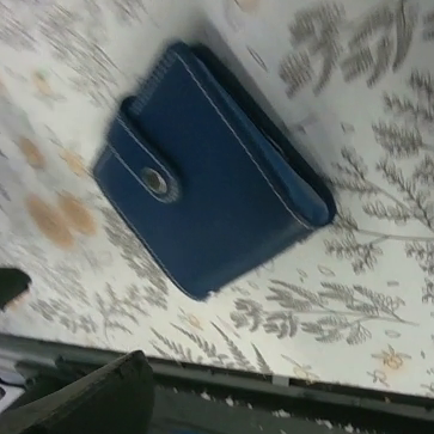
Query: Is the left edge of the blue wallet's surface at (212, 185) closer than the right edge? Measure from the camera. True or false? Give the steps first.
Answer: Normal (right, down, forward): (-0.63, 0.53, -0.56)
Result: False.
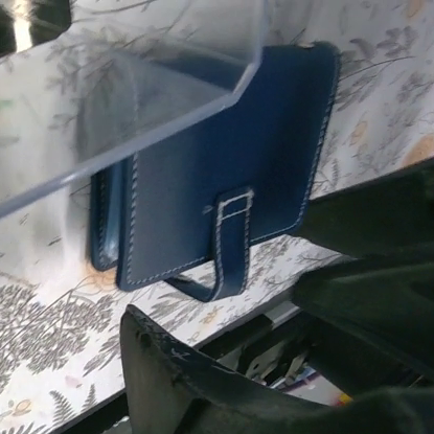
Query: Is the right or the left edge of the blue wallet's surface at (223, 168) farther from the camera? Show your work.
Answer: Normal (right, down, forward): (0.71, 0.32, -0.63)
Result: Right.
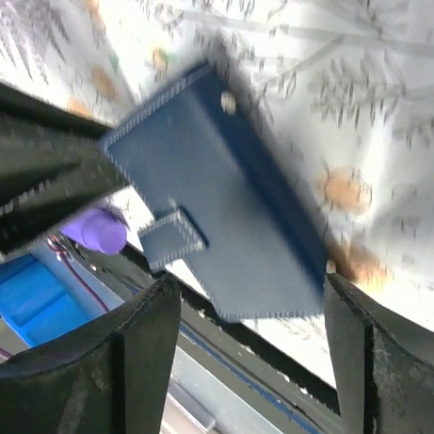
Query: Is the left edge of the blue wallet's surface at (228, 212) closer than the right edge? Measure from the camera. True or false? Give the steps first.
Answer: Normal (right, down, forward): (-0.56, 0.53, -0.64)
Result: False.
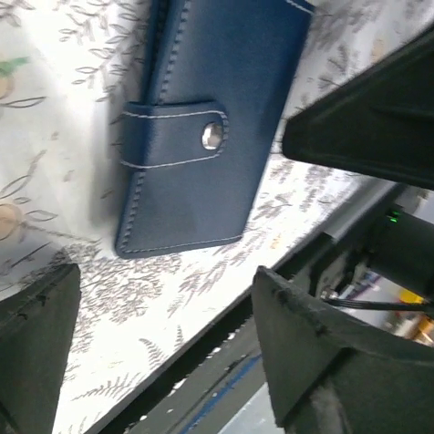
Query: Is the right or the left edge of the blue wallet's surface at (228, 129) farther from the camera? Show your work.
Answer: Normal (right, down, forward): (0.65, 0.43, -0.62)
Result: Right.
